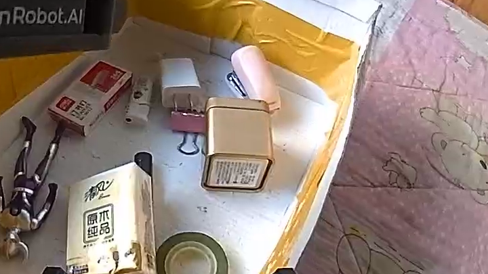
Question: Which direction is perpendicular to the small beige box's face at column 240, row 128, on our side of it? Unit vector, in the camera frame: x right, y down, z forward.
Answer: x=0.16, y=-0.56, z=-0.81

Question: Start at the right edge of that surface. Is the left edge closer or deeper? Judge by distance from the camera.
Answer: closer

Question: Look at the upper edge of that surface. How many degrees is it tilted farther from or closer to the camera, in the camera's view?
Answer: 36° farther

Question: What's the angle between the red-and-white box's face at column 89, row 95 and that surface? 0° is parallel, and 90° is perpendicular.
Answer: 3°

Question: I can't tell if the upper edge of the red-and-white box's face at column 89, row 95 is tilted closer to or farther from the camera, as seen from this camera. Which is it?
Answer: farther

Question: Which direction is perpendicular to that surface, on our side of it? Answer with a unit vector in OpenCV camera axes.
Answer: x=0.21, y=-0.56, z=-0.80

